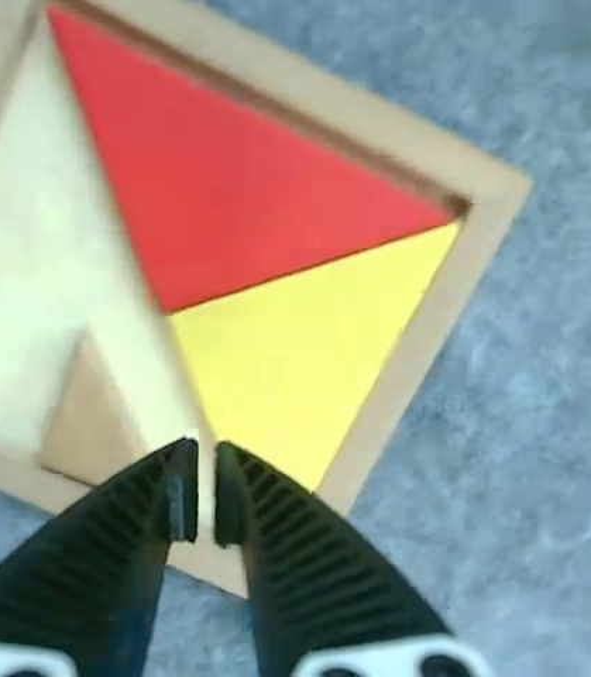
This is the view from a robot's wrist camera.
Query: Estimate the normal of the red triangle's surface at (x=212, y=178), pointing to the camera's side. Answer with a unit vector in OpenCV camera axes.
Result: [0.08, 0.18, -0.98]
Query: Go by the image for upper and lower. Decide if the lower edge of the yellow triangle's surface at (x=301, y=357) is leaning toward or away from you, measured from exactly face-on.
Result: away
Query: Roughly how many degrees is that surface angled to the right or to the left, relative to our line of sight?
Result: right by 6°
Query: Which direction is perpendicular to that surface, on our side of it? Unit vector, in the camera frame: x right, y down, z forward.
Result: [0.09, 0.20, -0.98]
